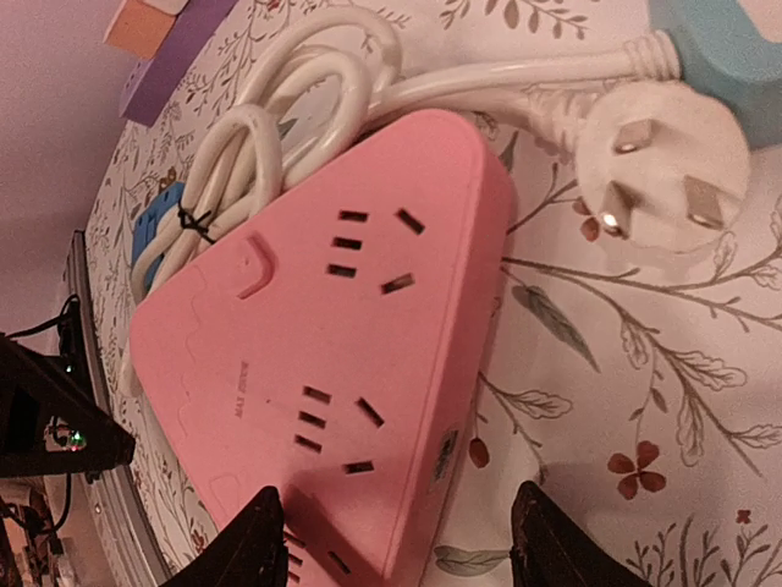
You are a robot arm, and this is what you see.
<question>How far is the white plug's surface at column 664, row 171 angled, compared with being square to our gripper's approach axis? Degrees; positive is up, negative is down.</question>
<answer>-12</answer>
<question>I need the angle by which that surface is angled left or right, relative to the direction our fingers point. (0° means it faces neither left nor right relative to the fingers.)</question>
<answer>34 deg left.</answer>
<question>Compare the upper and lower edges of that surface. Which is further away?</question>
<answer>Lower.</answer>
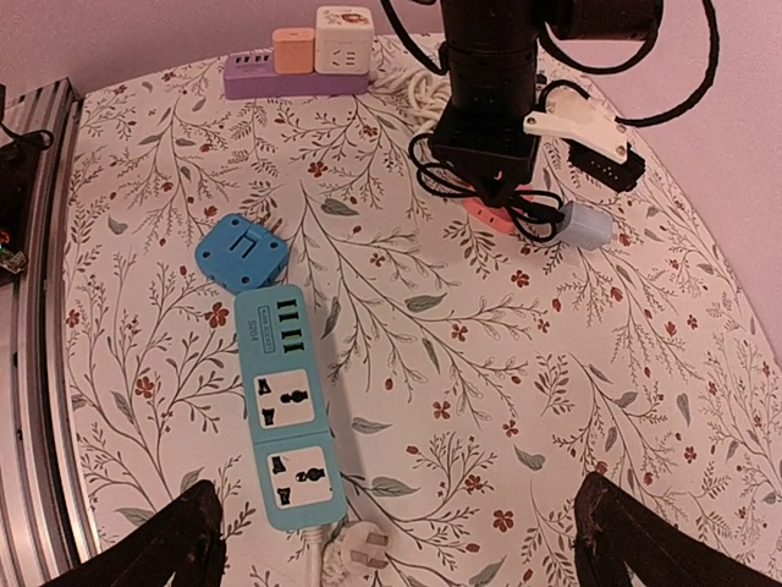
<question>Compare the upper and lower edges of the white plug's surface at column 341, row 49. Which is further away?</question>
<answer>Lower.</answer>
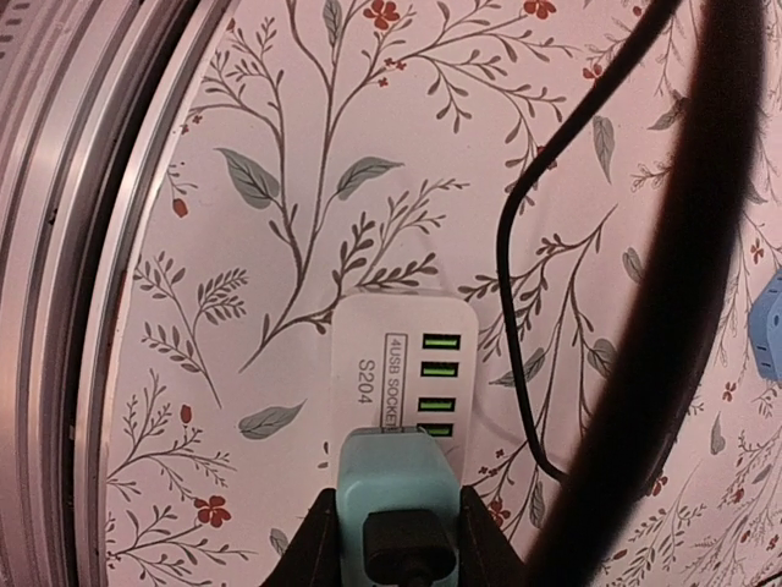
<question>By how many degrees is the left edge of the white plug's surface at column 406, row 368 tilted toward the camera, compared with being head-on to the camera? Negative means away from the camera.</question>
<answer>7</answer>
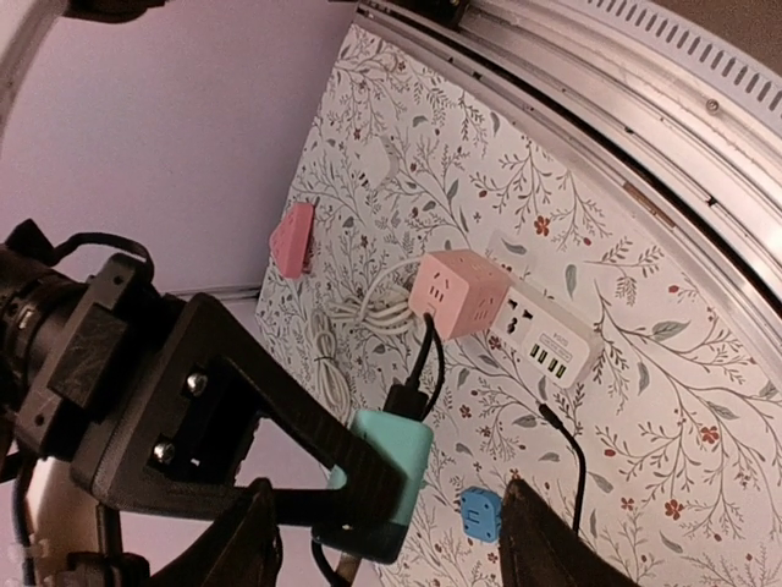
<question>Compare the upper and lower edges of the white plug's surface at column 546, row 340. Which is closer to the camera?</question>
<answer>Upper.</answer>
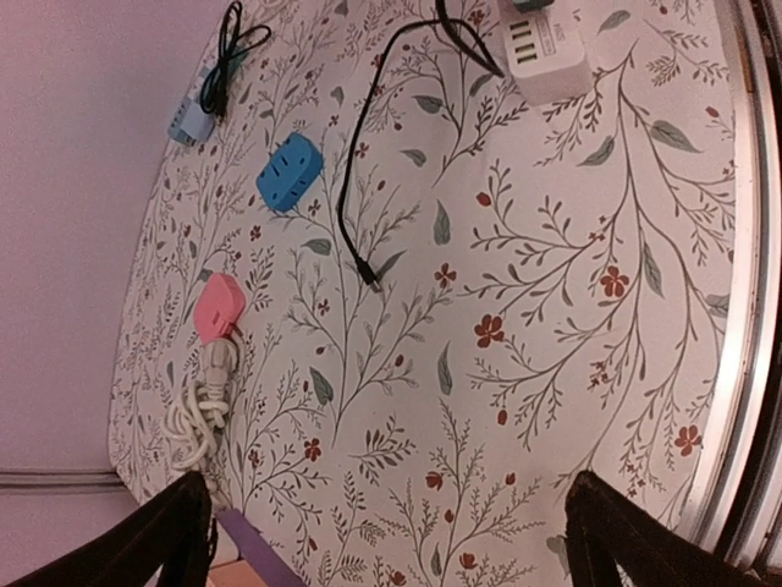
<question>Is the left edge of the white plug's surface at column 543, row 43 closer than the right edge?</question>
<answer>No.</answer>
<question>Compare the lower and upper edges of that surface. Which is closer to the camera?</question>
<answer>Lower.</answer>
